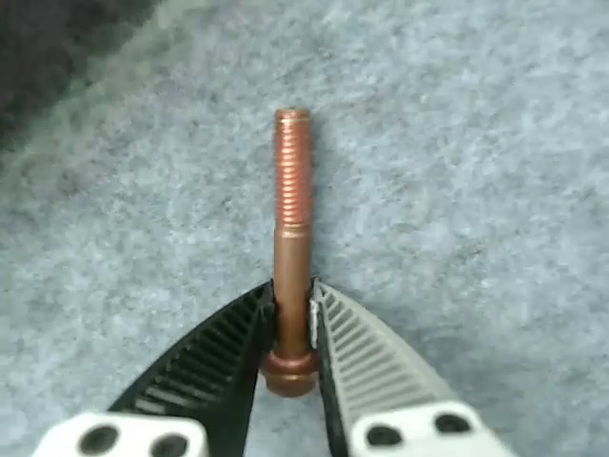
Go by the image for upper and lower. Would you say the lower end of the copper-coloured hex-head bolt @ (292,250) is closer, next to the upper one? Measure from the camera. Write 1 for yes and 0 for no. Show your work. Ends: lower (293,396); upper (292,108)
Axis, upper to lower (right, down, forward): x=0.00, y=0.96, z=0.29
Result: 0
